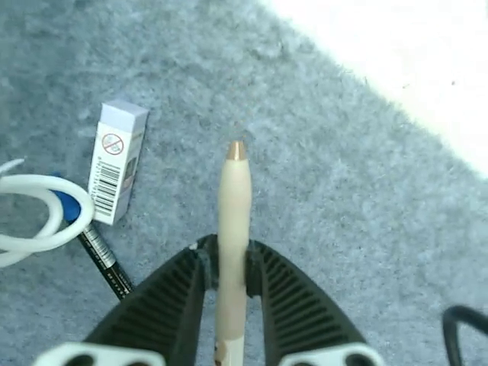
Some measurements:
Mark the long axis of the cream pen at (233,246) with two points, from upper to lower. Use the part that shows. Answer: (237,141) and (228,365)
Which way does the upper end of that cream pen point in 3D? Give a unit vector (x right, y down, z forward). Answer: (0.05, -0.95, -0.31)
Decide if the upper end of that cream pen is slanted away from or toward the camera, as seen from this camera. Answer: toward
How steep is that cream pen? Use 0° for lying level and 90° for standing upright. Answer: 8 degrees
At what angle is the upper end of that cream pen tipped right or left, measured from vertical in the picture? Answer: 2 degrees right
